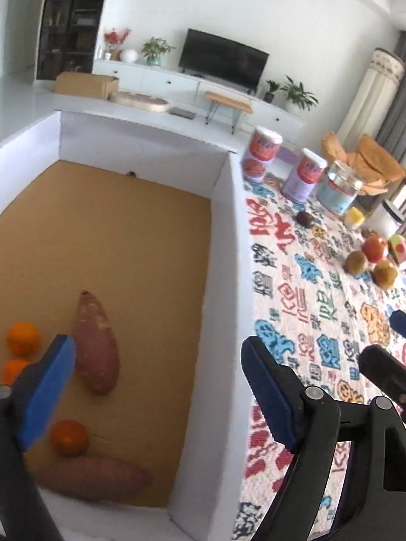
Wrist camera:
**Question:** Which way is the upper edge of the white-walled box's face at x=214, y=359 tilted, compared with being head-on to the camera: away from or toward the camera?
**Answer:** away

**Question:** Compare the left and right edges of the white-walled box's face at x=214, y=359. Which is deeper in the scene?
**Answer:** left

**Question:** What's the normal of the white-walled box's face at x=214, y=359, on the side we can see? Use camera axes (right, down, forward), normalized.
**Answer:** x=-0.95, y=-0.26, z=-0.18

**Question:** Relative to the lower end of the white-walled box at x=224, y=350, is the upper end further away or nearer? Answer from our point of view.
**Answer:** further away

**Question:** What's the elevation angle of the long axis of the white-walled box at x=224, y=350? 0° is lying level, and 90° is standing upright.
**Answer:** 1°

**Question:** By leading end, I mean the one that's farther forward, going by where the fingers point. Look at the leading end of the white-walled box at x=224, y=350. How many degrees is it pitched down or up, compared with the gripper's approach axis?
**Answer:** up by 34°

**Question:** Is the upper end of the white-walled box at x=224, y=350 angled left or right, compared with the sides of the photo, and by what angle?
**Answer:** right by 5°

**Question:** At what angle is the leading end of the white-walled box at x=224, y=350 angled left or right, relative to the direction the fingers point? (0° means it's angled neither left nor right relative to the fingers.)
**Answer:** right by 14°

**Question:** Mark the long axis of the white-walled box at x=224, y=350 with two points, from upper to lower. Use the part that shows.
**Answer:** x=225, y=152 and x=193, y=540

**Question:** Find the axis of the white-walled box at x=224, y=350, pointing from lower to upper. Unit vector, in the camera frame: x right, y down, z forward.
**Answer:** x=0.08, y=-0.75, z=0.66

